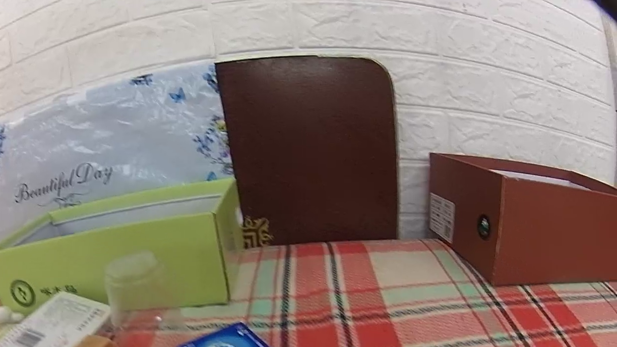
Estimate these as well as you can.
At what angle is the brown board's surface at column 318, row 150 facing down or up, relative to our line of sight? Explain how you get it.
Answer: Normal (right, down, forward): x=0.08, y=0.11, z=-0.99
Result: 3° down
